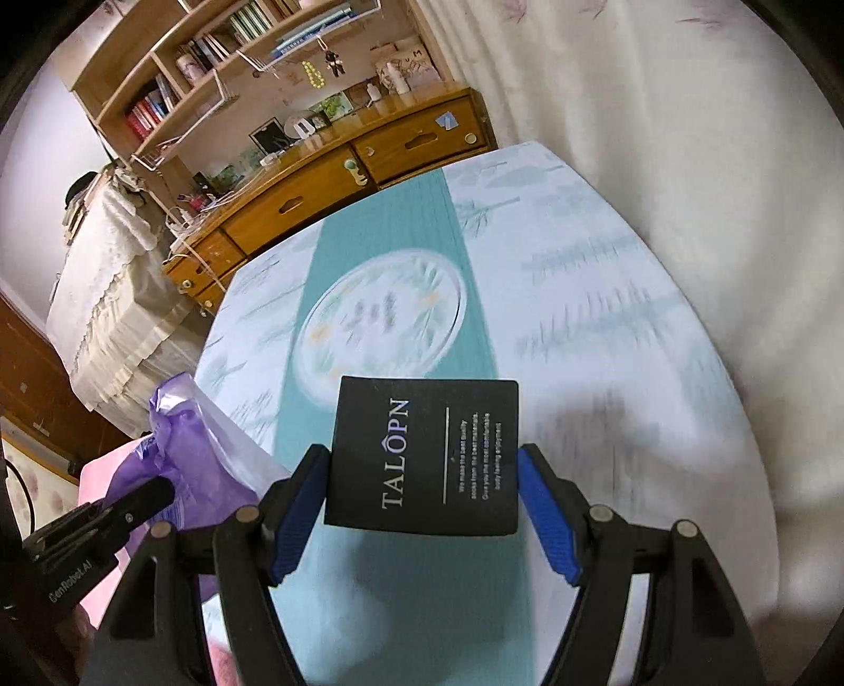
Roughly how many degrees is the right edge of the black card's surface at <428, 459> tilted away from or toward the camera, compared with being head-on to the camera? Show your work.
Normal (right, down, forward): x=-0.04, y=-0.49, z=-0.87
Result: 1 deg toward

